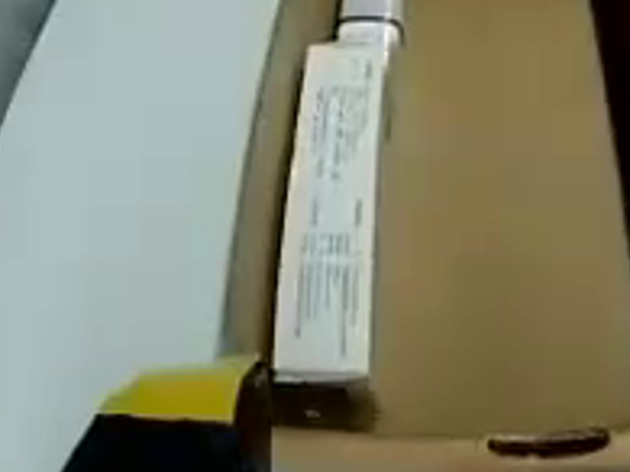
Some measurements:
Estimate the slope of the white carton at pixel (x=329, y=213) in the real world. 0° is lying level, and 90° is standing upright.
0°.
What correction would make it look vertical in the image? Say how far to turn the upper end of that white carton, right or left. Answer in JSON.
{"turn": "left", "degrees": 5}
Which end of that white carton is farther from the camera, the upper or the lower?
The upper end.
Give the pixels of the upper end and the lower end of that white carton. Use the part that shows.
(x=348, y=43) and (x=319, y=383)
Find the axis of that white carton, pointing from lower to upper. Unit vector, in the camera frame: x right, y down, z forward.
(0.09, -0.91, 0.41)
